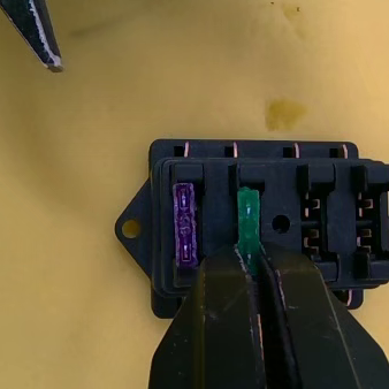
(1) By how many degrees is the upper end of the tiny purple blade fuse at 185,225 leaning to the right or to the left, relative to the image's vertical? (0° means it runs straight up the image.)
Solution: 2° left.
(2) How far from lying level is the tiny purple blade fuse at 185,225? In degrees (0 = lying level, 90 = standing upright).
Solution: 3°.
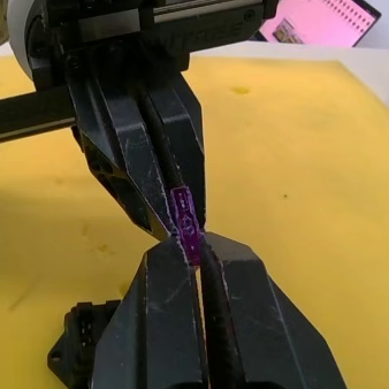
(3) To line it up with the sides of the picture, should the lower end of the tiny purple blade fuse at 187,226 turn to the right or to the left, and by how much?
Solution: Turn it 12° left.
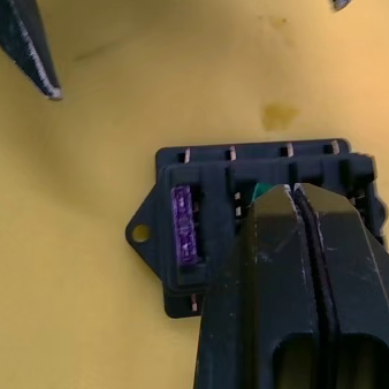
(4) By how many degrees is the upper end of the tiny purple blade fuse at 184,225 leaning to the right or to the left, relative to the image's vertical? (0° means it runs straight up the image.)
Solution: 5° left.
